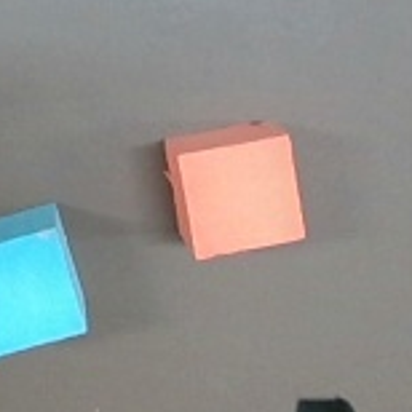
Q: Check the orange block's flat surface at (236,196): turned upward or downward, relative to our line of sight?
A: Downward
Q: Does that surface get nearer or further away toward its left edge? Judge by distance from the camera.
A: Nearer
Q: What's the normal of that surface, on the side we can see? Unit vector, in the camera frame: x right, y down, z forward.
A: (0.16, 0.23, -0.96)
